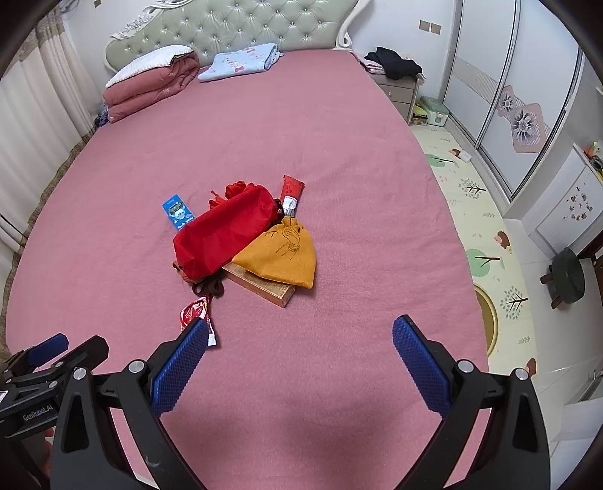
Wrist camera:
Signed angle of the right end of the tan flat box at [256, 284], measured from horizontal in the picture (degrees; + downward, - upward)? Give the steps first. Ends: right [290, 301]; left [223, 267]
Result: 26
